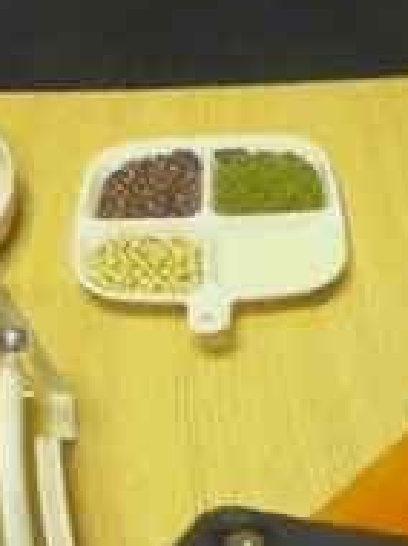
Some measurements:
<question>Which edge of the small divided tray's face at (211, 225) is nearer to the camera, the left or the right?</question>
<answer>right</answer>
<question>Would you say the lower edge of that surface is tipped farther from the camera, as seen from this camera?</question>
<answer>no</answer>
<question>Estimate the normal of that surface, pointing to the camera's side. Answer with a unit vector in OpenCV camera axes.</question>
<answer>[-0.19, -0.69, -0.70]</answer>
